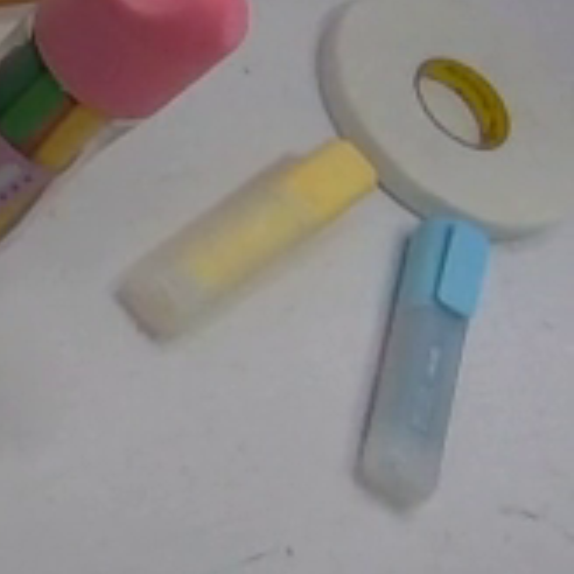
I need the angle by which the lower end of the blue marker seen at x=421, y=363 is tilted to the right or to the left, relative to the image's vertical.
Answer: to the left by 12 degrees
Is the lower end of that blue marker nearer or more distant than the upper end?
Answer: nearer
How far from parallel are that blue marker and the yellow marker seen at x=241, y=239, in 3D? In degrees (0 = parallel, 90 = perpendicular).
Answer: 29 degrees
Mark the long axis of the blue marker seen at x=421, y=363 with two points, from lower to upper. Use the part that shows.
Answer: x=391, y=504 and x=452, y=218
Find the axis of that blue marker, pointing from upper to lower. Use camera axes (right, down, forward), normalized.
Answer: [-0.16, 0.75, -0.64]
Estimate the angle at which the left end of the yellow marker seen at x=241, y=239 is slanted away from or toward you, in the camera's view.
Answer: toward me by 46 degrees
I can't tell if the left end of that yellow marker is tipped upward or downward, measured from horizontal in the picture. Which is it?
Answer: downward
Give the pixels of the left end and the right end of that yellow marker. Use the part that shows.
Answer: x=132, y=316 and x=360, y=156
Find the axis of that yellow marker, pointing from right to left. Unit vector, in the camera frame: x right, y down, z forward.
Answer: [-0.54, 0.45, -0.71]
